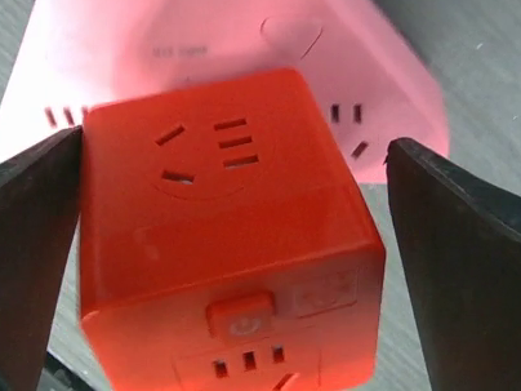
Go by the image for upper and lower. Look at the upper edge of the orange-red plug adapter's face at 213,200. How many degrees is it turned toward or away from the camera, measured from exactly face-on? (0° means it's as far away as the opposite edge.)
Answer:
Away from the camera by 37 degrees.
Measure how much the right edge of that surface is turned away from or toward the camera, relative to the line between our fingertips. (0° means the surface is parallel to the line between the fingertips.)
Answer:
Toward the camera by 5 degrees.
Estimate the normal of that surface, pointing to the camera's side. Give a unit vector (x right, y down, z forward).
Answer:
(-0.07, -0.61, -0.79)
